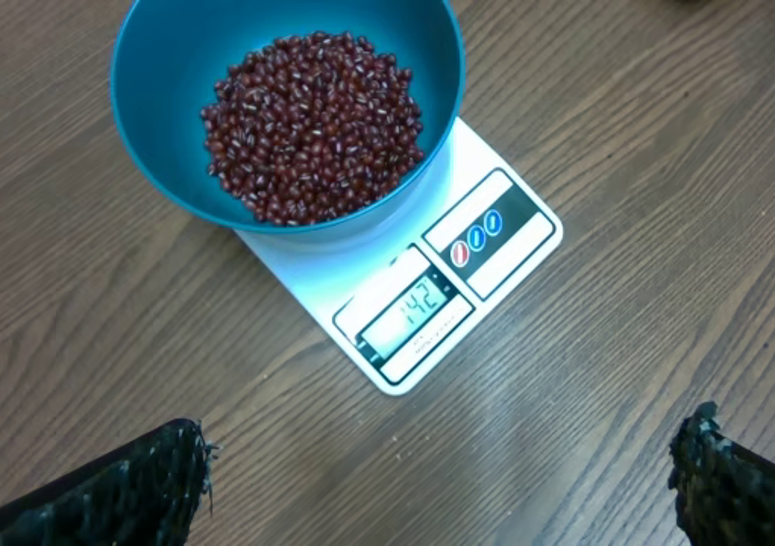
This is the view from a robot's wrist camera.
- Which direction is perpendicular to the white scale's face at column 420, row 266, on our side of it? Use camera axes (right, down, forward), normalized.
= x=-0.03, y=-0.15, z=-0.99
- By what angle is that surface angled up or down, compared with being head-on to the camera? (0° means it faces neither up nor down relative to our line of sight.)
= Up by 9 degrees
